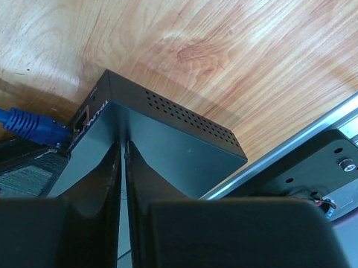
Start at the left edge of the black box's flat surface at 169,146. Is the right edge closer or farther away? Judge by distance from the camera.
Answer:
farther away
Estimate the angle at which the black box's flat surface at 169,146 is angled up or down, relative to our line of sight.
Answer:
48° down
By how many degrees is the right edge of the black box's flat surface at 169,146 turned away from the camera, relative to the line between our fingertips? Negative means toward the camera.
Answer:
7
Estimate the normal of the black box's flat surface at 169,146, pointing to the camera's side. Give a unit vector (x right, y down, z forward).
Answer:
[0.25, 0.70, -0.67]
